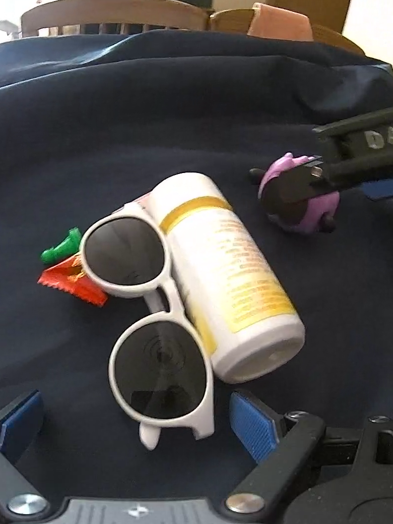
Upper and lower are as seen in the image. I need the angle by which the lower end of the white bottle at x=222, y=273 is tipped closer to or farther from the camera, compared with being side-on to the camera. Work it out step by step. Ends: lower x=268, y=373; upper x=170, y=176
Axis, upper to lower (right, down, forward): [0.35, 0.75, -0.56]
Result: 34 deg closer to the camera.
